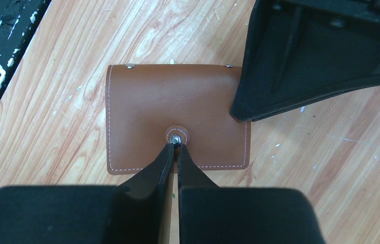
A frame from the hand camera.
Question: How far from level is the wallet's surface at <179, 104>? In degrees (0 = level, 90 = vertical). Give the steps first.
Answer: Normal (right, down, forward): x=0.06, y=0.07, z=-1.00
Up: x=0.09, y=0.14, z=-0.99
Result: 5 deg

